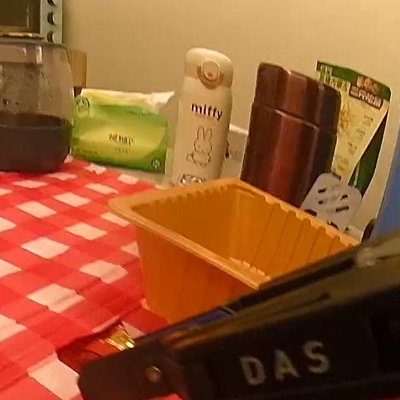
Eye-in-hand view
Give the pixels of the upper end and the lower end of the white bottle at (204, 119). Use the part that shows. (212, 50) and (192, 189)
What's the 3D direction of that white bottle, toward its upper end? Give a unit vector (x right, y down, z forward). (0.26, -0.93, -0.27)
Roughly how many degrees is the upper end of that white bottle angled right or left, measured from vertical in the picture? Right by 8 deg.
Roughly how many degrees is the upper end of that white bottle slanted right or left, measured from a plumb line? 0 deg.
